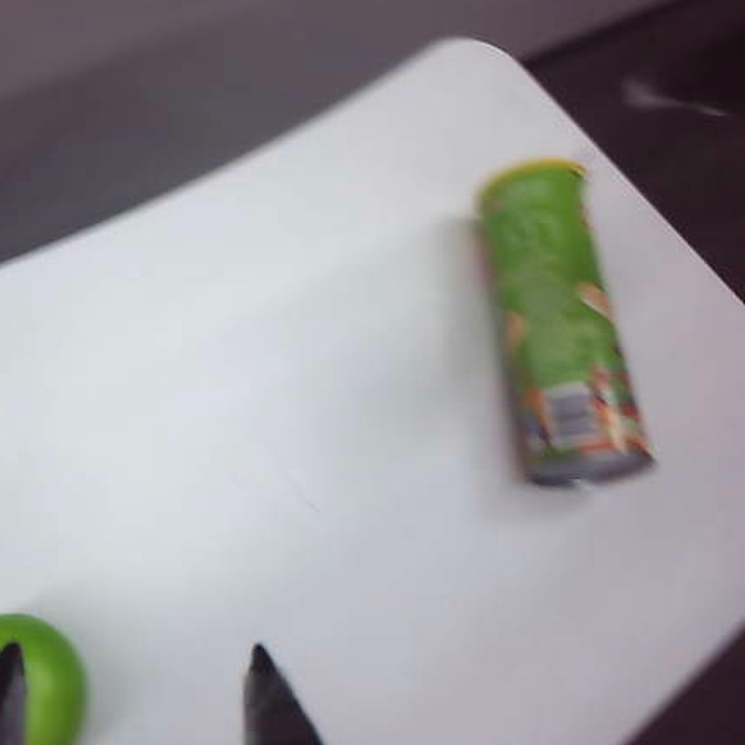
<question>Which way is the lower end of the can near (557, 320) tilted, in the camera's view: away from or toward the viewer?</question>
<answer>Toward the viewer</answer>
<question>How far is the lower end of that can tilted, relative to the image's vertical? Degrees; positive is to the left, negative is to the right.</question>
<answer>-12</answer>
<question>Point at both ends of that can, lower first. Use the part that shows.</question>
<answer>(592, 481) and (524, 162)</answer>
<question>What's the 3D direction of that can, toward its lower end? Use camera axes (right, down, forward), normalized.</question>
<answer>(0.09, 0.92, -0.39)</answer>
